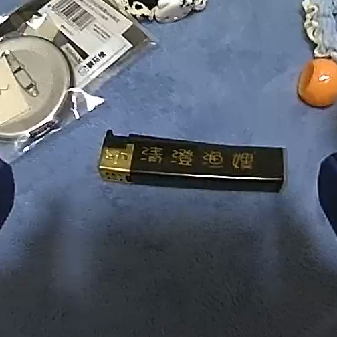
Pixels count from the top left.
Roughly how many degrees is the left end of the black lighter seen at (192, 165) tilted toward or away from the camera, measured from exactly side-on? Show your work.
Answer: Ends: left (98, 157); right (286, 170)
Axis, right to left (right, down, forward): x=-0.99, y=-0.08, z=0.08
Result: 2 deg away from the camera.
